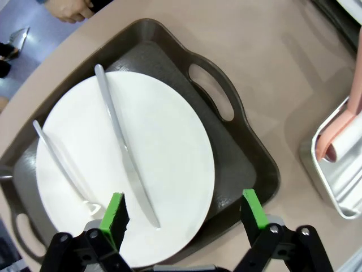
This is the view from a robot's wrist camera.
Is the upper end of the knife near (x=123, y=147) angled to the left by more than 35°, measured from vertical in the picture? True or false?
false
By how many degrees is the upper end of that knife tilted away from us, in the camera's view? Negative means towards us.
0
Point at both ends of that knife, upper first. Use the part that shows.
(x=97, y=64) and (x=155, y=229)
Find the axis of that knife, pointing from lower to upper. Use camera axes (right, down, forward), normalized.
x=-0.33, y=-0.94, z=-0.03
